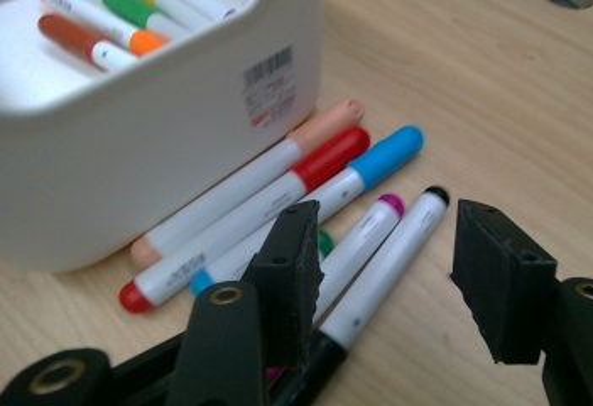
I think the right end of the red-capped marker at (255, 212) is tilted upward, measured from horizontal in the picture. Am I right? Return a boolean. True
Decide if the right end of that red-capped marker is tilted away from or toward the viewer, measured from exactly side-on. Away
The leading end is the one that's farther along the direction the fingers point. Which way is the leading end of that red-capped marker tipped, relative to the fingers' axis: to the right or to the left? Right
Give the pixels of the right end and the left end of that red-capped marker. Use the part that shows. (366, 133) and (123, 306)
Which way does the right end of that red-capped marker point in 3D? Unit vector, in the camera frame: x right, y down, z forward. [0.78, -0.58, 0.24]
